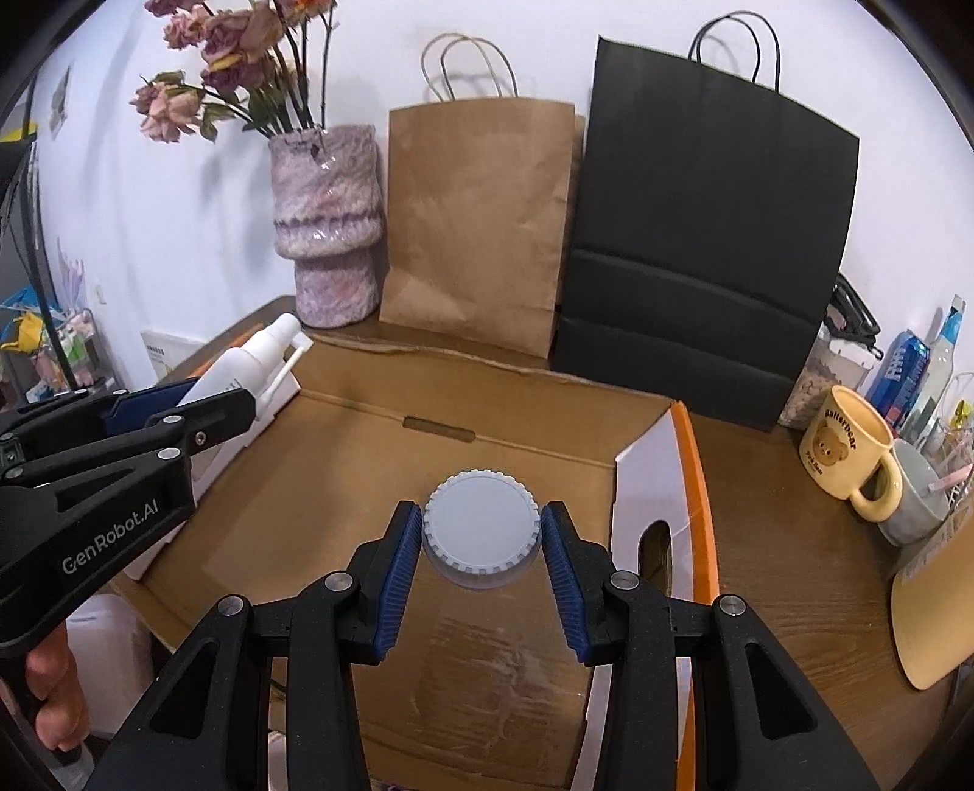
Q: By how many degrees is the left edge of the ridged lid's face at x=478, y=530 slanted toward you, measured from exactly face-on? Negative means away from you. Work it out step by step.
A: Normal (right, down, forward): [0.02, -0.65, -0.76]
Result: 0
